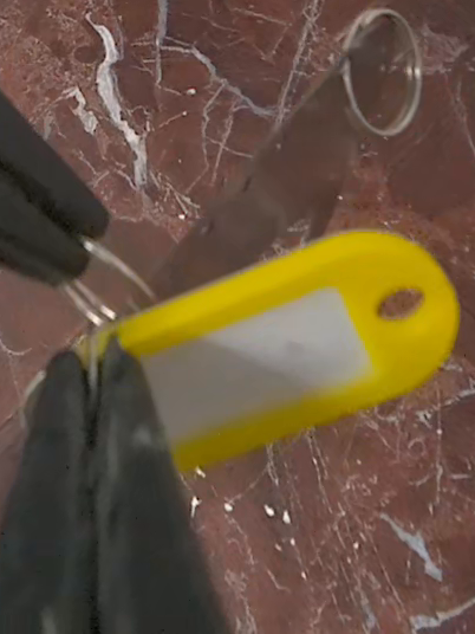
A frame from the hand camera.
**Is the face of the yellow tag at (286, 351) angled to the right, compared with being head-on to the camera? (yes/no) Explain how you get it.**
Normal (right, down, forward): [0.15, 0.67, -0.73]
Result: Yes.

